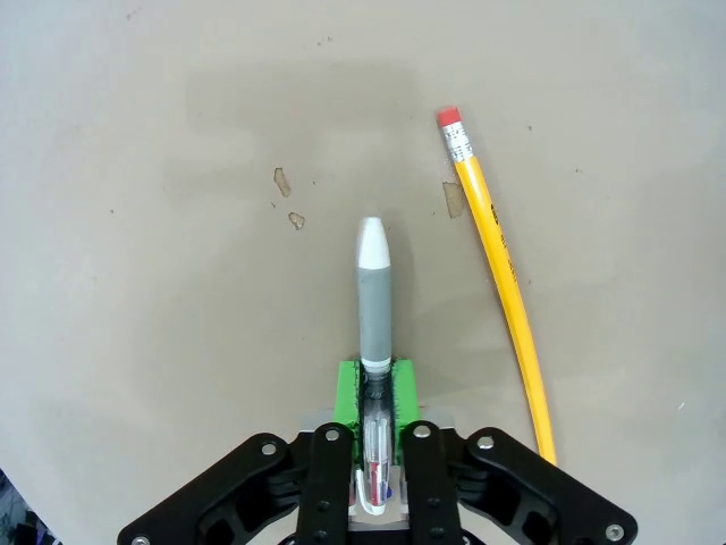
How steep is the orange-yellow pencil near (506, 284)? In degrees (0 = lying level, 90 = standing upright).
1°.
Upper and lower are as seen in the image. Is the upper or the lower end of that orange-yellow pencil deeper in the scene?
The lower end.
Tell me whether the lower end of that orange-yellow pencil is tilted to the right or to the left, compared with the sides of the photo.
To the right.
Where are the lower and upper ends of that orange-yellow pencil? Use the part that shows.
(551, 465) and (443, 109)
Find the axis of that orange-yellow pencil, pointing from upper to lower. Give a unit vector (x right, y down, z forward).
(0.39, 0.88, 0.27)
